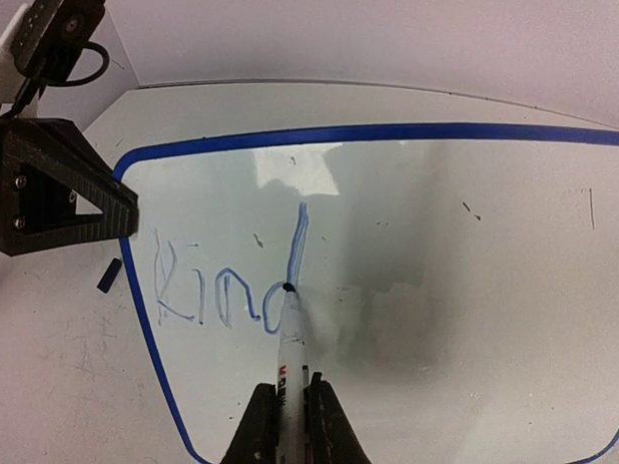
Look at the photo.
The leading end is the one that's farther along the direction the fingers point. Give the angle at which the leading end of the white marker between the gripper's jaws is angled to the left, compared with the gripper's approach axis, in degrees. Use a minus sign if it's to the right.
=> 0
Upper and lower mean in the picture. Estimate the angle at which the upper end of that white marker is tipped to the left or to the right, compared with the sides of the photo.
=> To the left by 1°.
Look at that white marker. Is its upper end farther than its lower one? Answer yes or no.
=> Yes.
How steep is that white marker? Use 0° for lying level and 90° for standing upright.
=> 32°.
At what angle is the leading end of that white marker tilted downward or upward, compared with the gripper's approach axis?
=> Downward by 9°.
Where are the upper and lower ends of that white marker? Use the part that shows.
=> (290, 283) and (292, 463)
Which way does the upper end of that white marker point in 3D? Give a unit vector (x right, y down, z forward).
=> x=-0.06, y=-0.32, z=0.95
